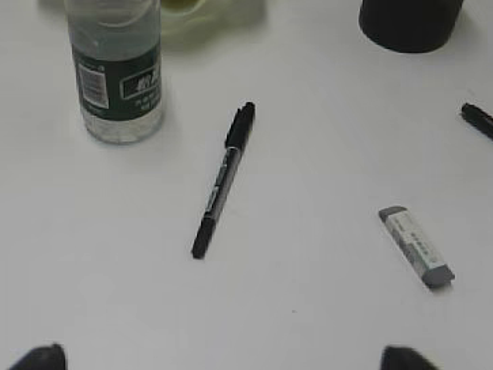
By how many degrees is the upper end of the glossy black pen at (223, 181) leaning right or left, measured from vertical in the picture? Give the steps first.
Ends: upper (249, 102); lower (197, 259)
Result: Right by 19 degrees
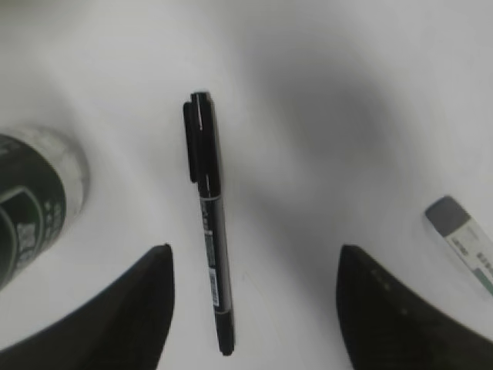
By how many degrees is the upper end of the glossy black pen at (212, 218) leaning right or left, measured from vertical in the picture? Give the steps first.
Ends: upper (197, 92); lower (229, 354)
Result: Left by 7 degrees
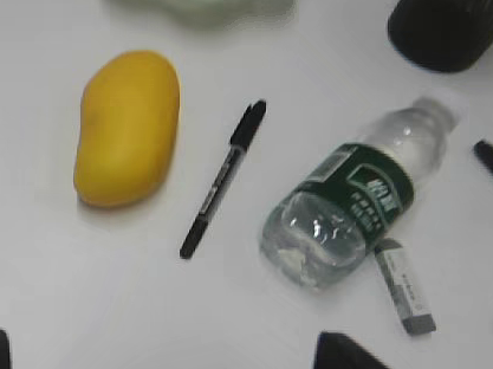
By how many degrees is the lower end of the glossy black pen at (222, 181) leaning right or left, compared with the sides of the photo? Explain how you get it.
Ends: lower (184, 259); upper (261, 99)
Result: Left by 26 degrees
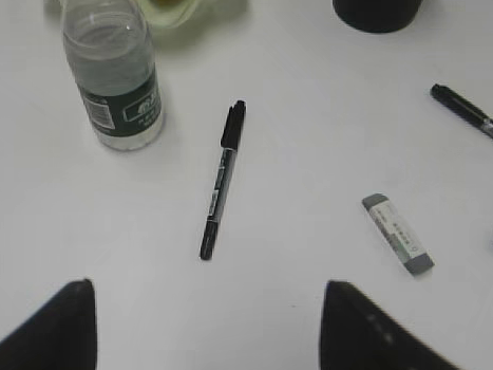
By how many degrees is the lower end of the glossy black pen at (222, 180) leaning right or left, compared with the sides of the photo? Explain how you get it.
Ends: lower (204, 259); upper (239, 100)
Result: Left by 12 degrees
